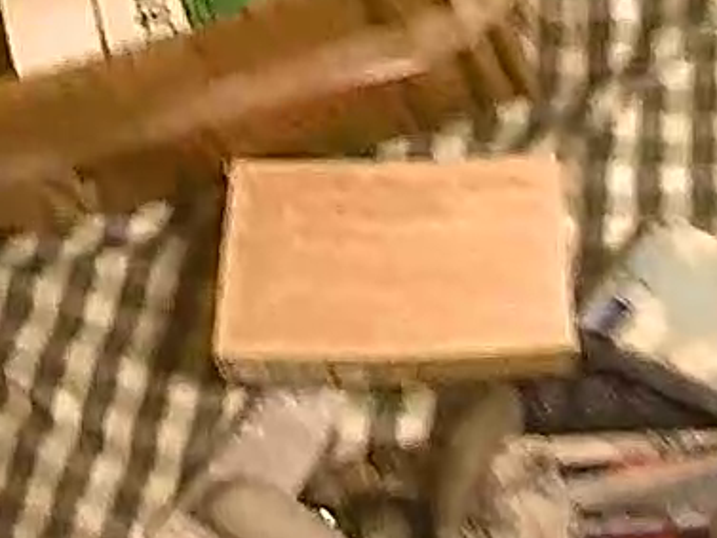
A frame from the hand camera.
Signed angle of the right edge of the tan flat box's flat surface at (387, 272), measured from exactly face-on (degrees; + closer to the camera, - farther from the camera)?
2
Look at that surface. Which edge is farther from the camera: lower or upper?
the upper edge
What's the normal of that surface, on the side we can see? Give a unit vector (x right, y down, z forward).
x=-0.05, y=-0.42, z=-0.90
